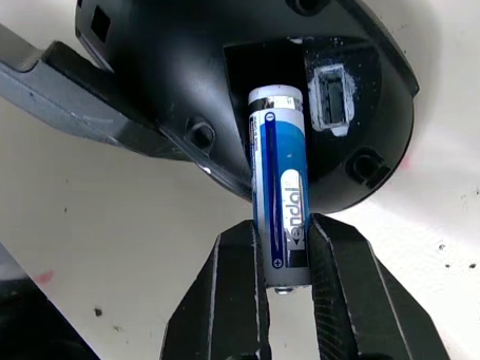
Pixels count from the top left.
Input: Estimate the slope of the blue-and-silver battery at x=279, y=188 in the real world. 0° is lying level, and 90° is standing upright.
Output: 15°.
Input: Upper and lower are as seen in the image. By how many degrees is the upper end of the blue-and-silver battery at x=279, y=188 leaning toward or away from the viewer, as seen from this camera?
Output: Away by 12°.
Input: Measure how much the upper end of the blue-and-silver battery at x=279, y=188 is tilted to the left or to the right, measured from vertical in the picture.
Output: Left by 3°.
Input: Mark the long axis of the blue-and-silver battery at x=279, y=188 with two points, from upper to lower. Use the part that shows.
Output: x=274, y=85 and x=284, y=290
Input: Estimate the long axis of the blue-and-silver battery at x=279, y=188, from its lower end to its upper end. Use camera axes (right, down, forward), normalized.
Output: x=-0.03, y=-0.97, z=0.22
